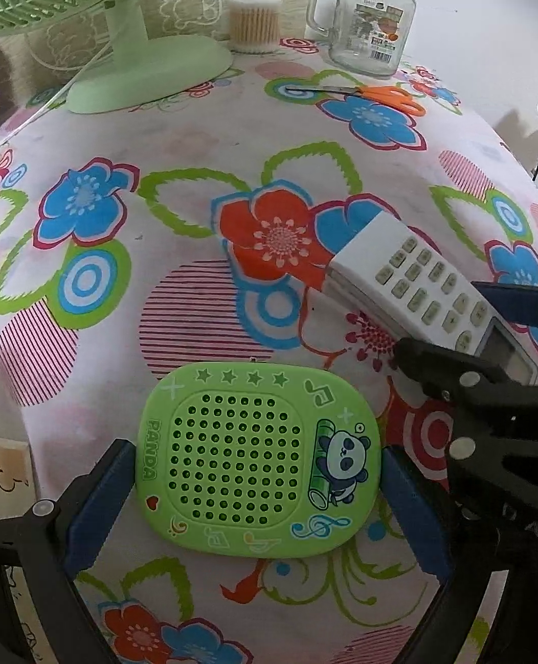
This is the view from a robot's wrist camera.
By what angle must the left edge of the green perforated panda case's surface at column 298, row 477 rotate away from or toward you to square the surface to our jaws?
Turn it 2° toward me.
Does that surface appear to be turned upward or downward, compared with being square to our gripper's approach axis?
Up.
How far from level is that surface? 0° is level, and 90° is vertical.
3°.
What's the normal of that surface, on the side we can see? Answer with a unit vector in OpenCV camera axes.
x=0.02, y=-0.39, z=-0.92
